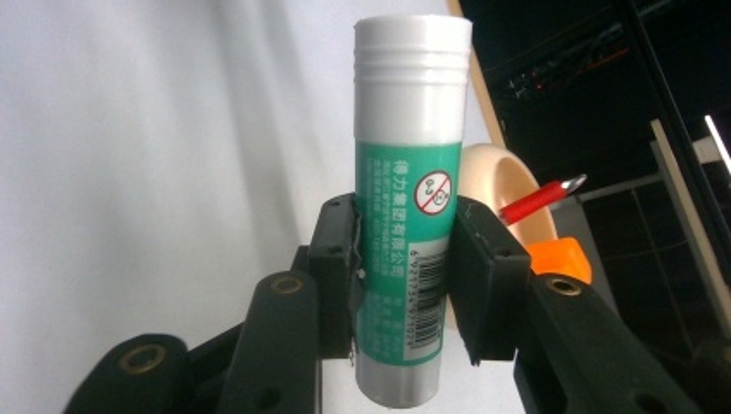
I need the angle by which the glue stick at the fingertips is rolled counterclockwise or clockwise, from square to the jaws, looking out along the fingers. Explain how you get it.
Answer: Ends: upper 414,16; lower 395,408
Axis, lower to upper (right, down, forward): [0.02, -0.96, -0.27]
Fingers: [-0.01, -0.31, 0.95]
Result: 1 degree clockwise
